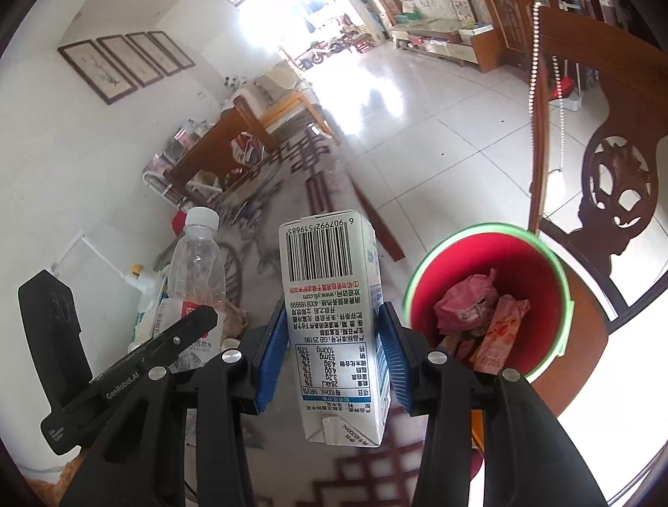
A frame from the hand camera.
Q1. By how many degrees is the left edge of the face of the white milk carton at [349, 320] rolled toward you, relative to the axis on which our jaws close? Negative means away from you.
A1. -17

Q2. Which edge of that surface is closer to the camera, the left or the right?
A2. Right

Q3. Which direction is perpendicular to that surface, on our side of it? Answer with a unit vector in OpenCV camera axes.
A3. x=-0.29, y=-0.09, z=-0.95

